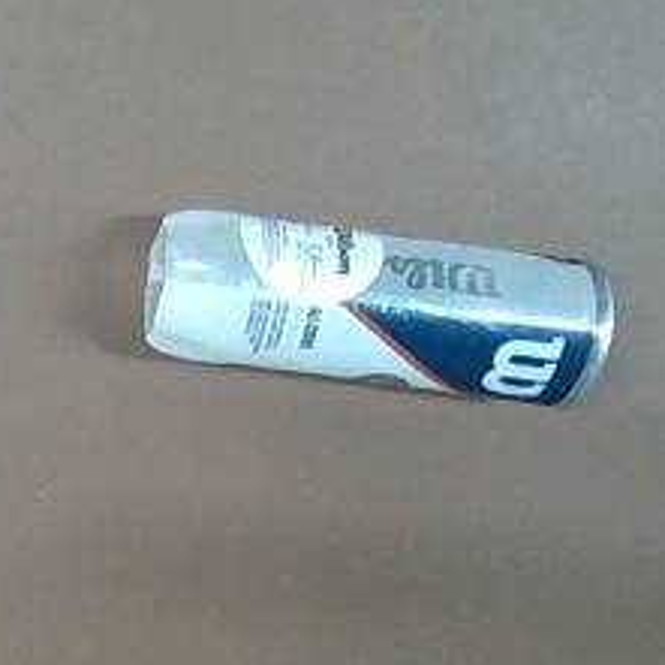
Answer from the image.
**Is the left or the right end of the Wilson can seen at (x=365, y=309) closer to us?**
the left end

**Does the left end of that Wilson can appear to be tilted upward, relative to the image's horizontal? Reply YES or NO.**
YES

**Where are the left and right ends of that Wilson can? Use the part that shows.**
(x=146, y=276) and (x=609, y=347)

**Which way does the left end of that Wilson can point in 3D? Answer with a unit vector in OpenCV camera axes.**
[-0.95, -0.16, -0.27]

